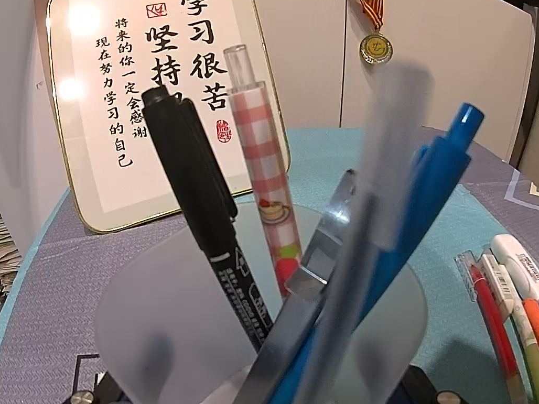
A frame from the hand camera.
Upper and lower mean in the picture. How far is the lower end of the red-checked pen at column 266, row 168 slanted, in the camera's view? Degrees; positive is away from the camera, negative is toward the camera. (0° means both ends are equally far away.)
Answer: 17
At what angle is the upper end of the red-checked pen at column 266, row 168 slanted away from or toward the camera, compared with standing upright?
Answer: Away by 11°
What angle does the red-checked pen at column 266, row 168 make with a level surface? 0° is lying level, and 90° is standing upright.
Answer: 73°
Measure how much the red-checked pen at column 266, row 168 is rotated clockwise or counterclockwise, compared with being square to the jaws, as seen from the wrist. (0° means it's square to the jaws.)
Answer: Counterclockwise by 14°
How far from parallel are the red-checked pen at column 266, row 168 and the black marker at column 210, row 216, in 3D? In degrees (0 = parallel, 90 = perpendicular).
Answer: 5°
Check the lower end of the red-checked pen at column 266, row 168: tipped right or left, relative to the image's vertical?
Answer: Right
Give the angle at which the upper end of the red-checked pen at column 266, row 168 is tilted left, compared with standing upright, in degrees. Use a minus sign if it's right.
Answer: 13
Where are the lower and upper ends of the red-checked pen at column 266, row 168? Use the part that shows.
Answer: column 295, row 293 and column 235, row 45
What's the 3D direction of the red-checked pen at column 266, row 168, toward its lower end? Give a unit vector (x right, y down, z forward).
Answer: [0.22, 0.91, 0.34]
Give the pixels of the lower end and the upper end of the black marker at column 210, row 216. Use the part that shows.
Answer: column 266, row 347 and column 160, row 85
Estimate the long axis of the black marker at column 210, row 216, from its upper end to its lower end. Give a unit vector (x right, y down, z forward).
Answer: [0.30, 0.91, 0.30]
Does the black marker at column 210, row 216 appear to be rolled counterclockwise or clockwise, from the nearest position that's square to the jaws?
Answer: Counterclockwise
